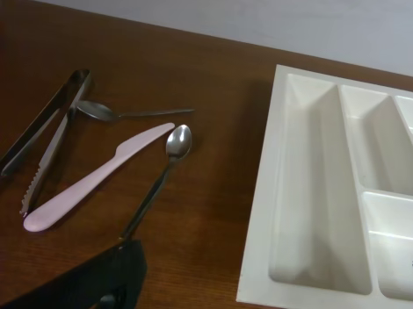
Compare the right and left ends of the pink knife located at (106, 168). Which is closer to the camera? the left end
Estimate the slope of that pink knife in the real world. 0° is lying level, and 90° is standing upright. 1°
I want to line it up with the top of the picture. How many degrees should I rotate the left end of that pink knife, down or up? turn it up by 39°
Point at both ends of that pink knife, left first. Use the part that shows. (28, 230) and (168, 118)
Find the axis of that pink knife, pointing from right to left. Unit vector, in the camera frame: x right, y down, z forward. (-0.49, 0.58, -0.65)
